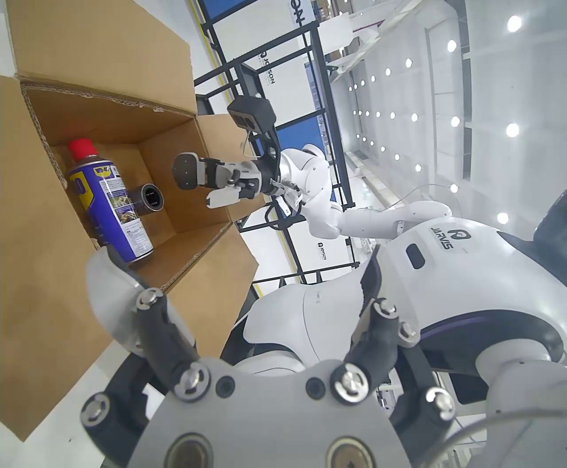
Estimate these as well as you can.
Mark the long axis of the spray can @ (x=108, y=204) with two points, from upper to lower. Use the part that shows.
(x=76, y=139) and (x=138, y=259)
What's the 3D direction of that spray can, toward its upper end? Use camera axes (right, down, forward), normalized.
(-0.31, -0.91, -0.28)
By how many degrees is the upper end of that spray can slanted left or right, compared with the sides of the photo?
28 deg left.
